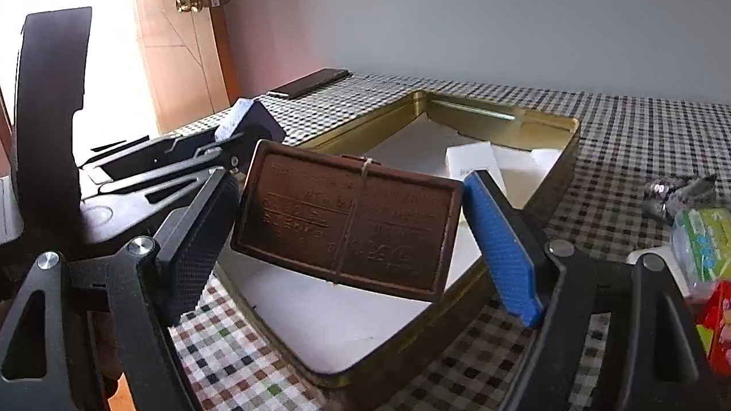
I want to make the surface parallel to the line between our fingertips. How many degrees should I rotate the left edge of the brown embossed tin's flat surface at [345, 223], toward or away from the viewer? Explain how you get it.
Normal (right, down, forward): x=-0.01, y=-0.15, z=-0.99
Line between the fingertips: x=1.00, y=-0.01, z=0.05
Result: turn it toward the viewer by 4°
